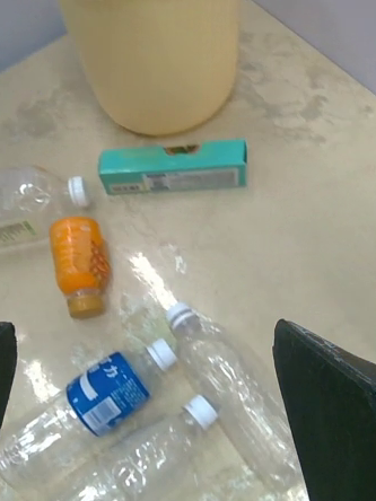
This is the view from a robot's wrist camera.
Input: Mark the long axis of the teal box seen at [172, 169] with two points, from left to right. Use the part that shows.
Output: [99, 172] and [246, 165]
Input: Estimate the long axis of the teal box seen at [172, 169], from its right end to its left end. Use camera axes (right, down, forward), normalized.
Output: (-1.00, 0.01, 0.08)
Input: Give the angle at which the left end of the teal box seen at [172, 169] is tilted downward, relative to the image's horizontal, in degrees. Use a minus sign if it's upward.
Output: 3
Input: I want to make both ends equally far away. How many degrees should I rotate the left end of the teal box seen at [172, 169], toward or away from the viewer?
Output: Turn it toward the viewer by 6 degrees
